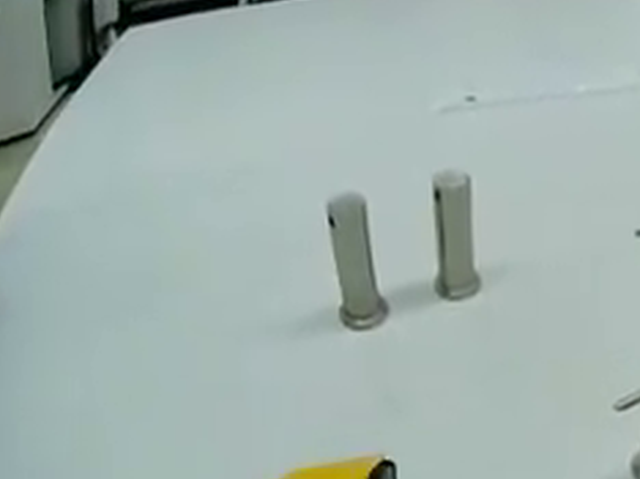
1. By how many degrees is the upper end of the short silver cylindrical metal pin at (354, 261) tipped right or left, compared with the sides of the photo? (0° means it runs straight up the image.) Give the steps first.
Ends: upper (344, 193); lower (366, 328)
Result: left by 9 degrees
